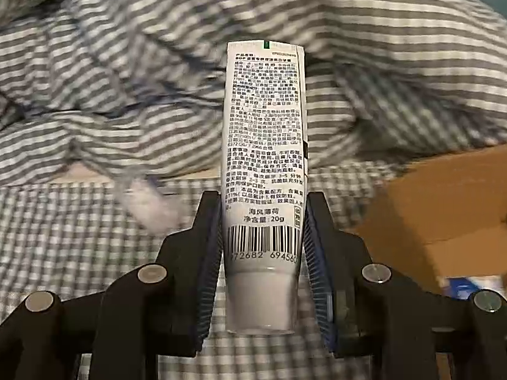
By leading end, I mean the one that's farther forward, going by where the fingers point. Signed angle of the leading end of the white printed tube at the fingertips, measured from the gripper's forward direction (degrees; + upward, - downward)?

42

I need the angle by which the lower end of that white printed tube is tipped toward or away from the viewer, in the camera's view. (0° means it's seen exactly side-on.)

toward the viewer by 24°

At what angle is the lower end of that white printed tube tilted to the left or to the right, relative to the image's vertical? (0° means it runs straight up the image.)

0°

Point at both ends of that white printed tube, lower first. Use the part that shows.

(x=261, y=334) and (x=263, y=40)

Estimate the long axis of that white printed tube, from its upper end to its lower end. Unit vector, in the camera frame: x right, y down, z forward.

(-0.02, 0.94, -0.35)

